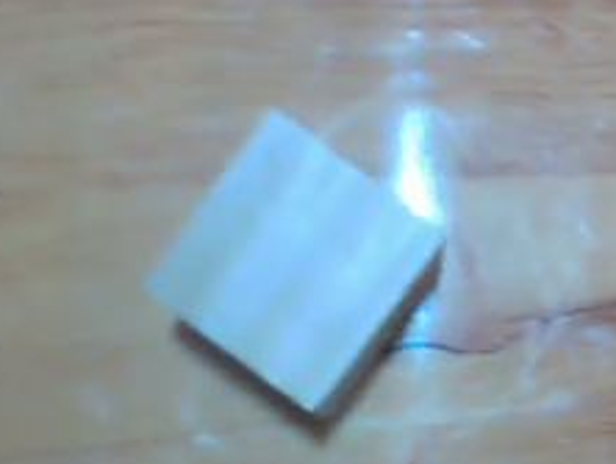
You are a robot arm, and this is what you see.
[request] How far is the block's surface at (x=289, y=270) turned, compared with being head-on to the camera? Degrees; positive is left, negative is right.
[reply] 7
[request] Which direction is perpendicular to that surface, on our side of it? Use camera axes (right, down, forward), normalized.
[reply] (-0.10, -0.15, -0.98)
